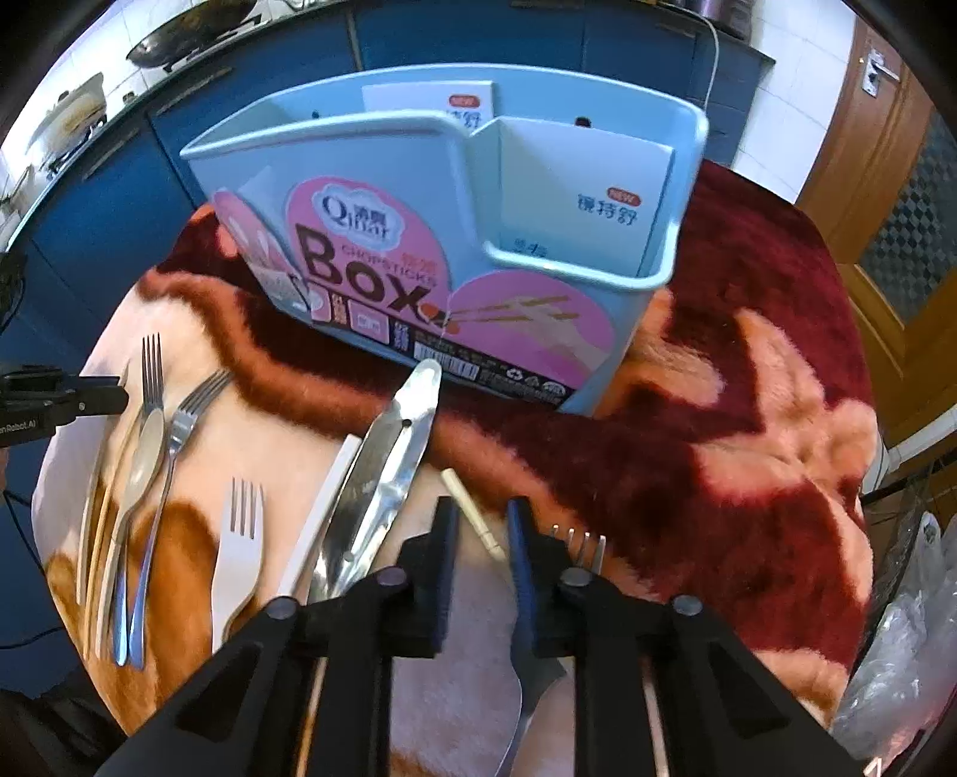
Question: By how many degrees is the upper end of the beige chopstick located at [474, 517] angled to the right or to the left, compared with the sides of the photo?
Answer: left by 32 deg

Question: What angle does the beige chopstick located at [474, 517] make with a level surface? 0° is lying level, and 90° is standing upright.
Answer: 3 deg

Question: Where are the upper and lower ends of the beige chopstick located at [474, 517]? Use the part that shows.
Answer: [445, 469] and [505, 565]

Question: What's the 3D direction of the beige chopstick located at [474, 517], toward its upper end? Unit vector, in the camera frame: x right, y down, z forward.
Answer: [-0.53, -0.75, 0.40]

